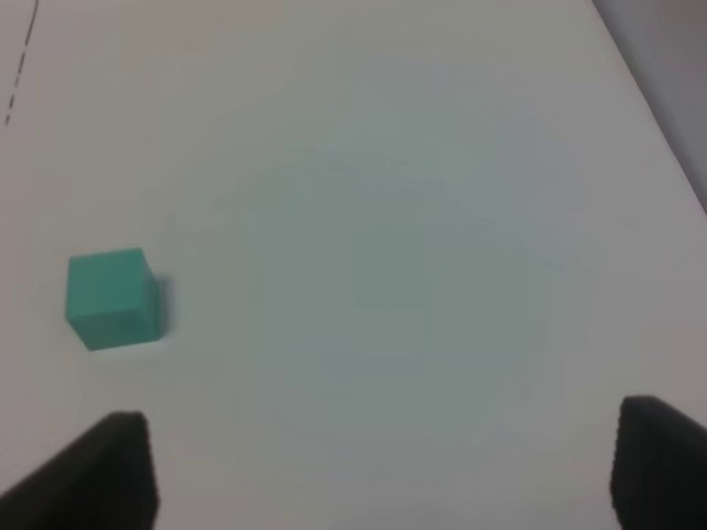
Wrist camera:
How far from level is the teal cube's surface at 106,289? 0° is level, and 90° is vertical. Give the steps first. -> Normal (right, down, forward): [0.05, -0.61, -0.79]
Up: [0.02, -0.59, -0.81]
Result: 2°
